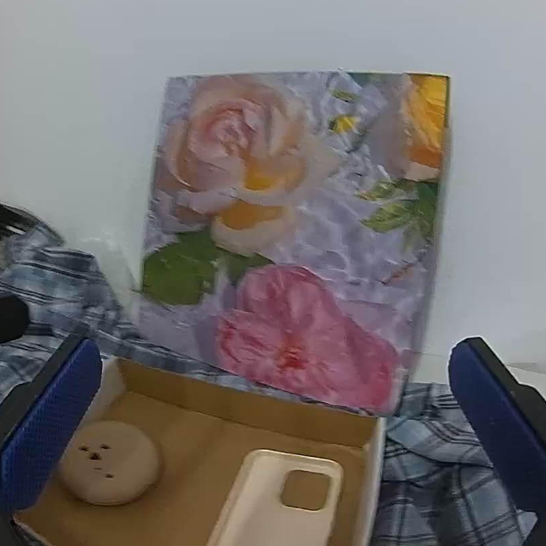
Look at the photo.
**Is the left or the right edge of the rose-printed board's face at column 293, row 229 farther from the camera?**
left

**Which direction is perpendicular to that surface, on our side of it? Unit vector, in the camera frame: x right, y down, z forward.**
[-0.44, 0.10, -0.89]

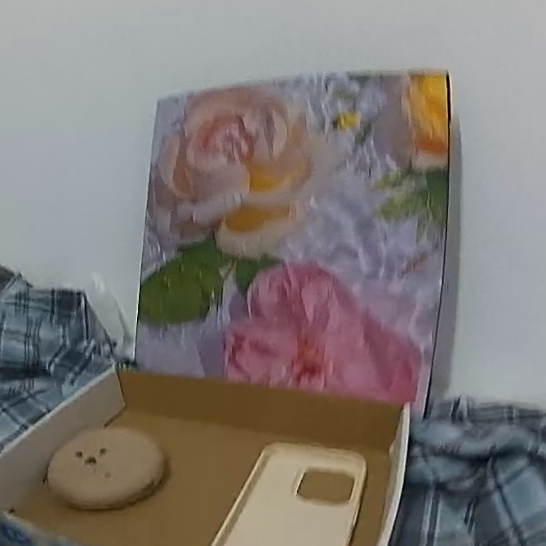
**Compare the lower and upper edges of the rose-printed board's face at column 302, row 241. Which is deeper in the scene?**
upper

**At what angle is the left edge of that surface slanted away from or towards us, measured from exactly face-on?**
away by 23°

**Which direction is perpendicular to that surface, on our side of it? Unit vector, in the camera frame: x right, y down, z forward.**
[-0.44, -0.10, -0.89]

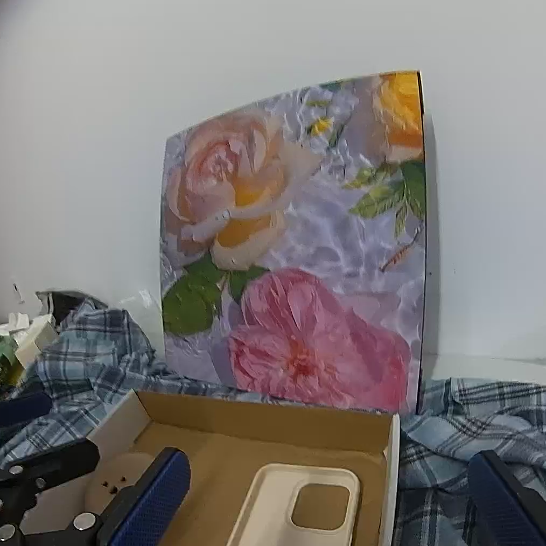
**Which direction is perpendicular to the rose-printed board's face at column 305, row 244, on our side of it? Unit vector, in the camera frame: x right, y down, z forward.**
[-0.55, 0.01, -0.84]

